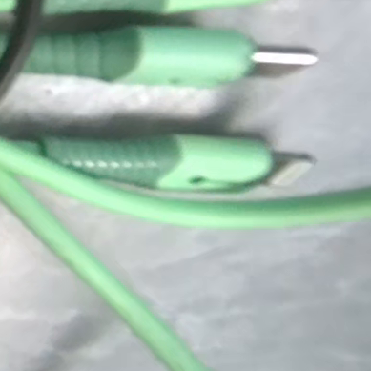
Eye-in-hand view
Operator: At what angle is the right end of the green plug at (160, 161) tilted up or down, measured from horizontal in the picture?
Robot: 3° down
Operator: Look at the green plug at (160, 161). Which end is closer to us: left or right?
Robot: Left
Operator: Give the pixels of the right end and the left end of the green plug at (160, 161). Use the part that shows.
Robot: (310, 169) and (36, 155)
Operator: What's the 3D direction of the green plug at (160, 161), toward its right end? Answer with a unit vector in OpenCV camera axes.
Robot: x=0.83, y=0.01, z=0.55
